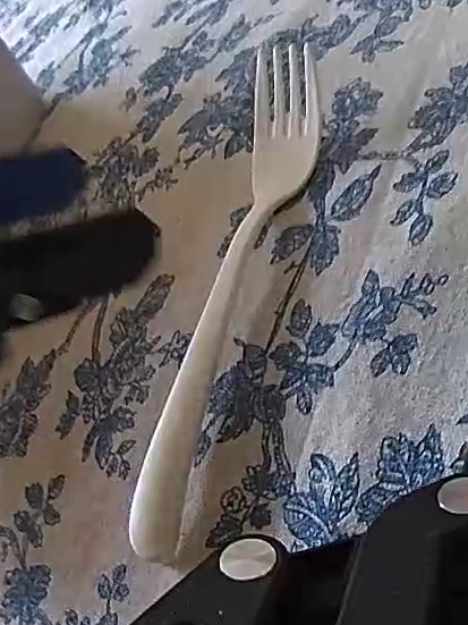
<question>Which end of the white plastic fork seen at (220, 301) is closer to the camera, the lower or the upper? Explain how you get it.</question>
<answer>Ends: upper (327, 53); lower (145, 558)
Axis, lower to upper (right, down, forward): x=0.32, y=-0.85, z=0.42
Result: Lower</answer>
